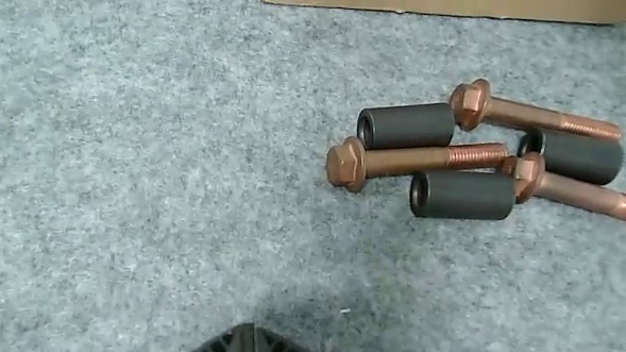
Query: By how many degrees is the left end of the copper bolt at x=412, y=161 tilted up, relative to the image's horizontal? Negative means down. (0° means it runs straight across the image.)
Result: -5
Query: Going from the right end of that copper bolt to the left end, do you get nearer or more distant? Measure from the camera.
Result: Nearer.
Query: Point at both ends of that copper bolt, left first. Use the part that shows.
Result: x=326, y=169 and x=508, y=152
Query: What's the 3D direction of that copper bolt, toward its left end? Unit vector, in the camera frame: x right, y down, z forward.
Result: (-0.93, 0.08, -0.35)
